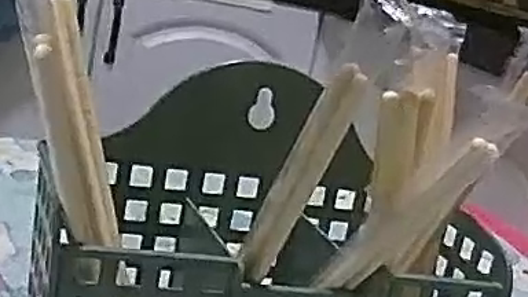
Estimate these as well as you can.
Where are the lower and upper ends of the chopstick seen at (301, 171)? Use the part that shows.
(246, 278) and (355, 65)
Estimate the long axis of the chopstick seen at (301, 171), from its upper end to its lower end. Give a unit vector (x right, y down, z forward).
[-0.36, 0.76, 0.54]
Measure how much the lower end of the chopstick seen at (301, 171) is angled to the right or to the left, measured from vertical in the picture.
27 degrees left
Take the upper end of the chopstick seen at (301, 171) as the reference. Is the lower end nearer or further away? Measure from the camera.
further away
